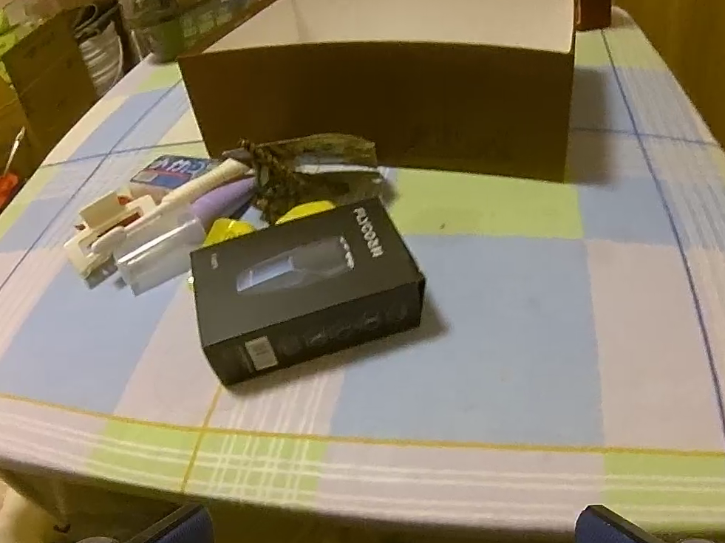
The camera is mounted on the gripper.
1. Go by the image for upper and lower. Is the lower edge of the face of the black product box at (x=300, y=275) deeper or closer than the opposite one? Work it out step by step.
Normal (right, down, forward): [-0.10, -0.67, -0.73]
Result: closer
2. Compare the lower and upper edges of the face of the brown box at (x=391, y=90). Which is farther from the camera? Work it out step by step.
Normal (right, down, forward): [-0.32, 0.69, -0.65]
Result: the lower edge
